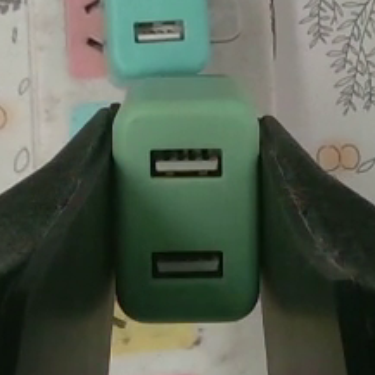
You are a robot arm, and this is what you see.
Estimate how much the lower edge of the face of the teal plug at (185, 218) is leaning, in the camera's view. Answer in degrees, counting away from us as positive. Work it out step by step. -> Normal (right, down, forward): [0.00, 0.22, -0.97]
Result: 15
